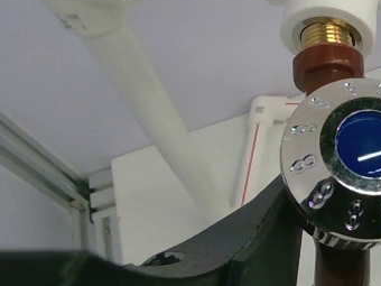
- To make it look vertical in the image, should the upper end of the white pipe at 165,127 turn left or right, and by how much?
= Turn it right by 31°.
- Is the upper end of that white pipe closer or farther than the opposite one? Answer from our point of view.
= Closer.
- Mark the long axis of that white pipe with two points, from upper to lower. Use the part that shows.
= 106,28 and 220,218
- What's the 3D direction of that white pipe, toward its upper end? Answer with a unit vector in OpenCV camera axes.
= [-0.28, -0.53, -0.80]
